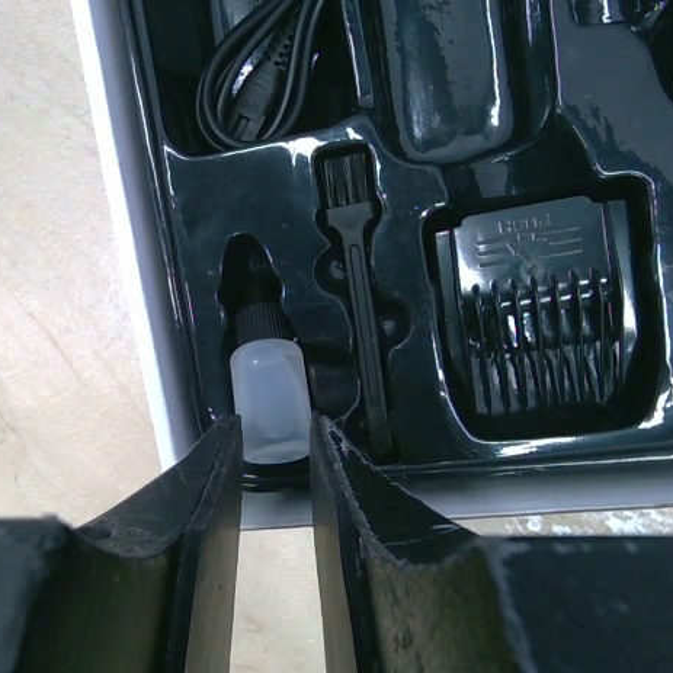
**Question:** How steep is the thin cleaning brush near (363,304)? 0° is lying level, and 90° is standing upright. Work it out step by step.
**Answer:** Ends: lower (382,455); upper (342,149)
Axis, upper to lower (right, down, forward): [0.13, 0.99, 0.06]
Up: [-0.15, 0.11, -0.98]
Result: 2°

